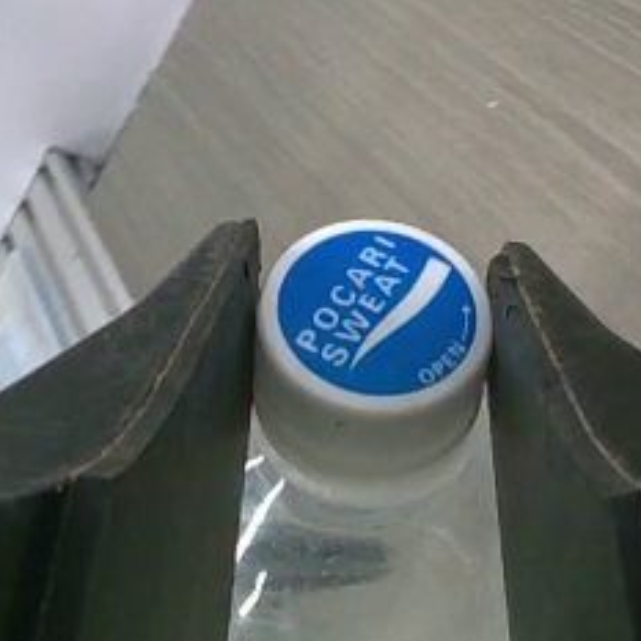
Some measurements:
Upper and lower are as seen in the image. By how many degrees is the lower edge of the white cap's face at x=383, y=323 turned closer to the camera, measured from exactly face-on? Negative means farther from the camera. 35
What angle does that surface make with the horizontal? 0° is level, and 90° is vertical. 53°.
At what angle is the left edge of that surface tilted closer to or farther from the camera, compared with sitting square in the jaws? 2° closer to the camera.
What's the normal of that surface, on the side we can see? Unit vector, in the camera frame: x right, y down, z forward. [-0.01, -0.58, -0.82]
